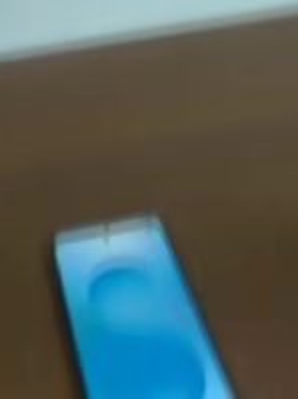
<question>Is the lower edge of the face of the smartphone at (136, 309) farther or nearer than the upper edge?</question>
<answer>Nearer.</answer>
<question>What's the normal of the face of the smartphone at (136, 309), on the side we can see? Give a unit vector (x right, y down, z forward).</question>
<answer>[0.00, -0.67, -0.74]</answer>
